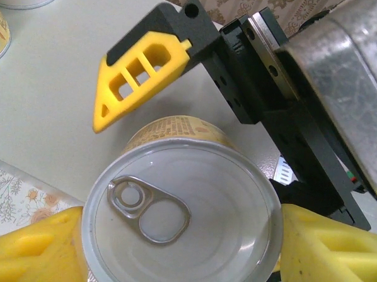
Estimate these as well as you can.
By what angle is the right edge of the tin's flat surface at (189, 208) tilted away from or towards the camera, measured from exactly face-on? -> away from the camera by 3 degrees
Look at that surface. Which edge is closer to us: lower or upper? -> the upper edge
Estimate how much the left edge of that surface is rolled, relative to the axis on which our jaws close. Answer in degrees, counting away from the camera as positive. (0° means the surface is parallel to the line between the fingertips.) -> -1
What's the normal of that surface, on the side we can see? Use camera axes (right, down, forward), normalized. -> [0.04, 0.09, -1.00]
